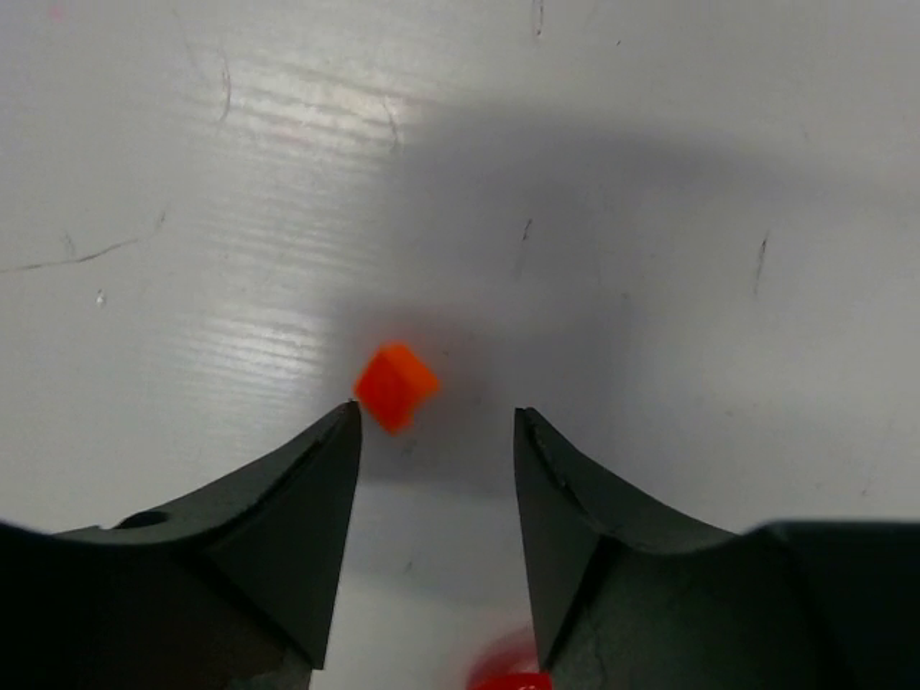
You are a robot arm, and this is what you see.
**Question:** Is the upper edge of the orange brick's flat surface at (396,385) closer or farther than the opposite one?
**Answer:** closer

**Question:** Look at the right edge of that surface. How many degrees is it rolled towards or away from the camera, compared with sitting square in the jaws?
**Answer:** 3 degrees away

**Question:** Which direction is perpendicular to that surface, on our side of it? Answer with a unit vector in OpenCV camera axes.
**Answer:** (0.04, 0.29, -0.96)

